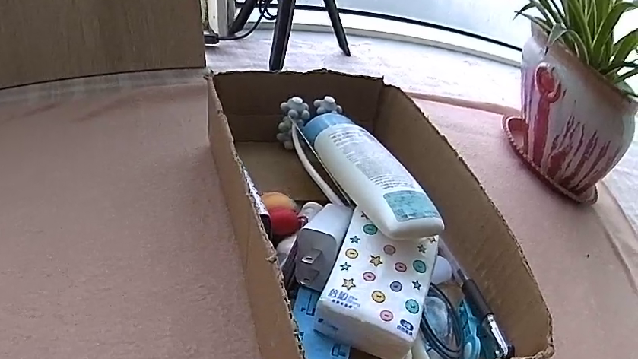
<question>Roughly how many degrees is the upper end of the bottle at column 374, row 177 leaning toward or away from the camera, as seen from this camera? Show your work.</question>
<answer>Ends: upper column 311, row 116; lower column 431, row 244
Axis, lower to upper (right, down, forward): x=-0.38, y=-0.45, z=0.81
Result: 51° away.</answer>
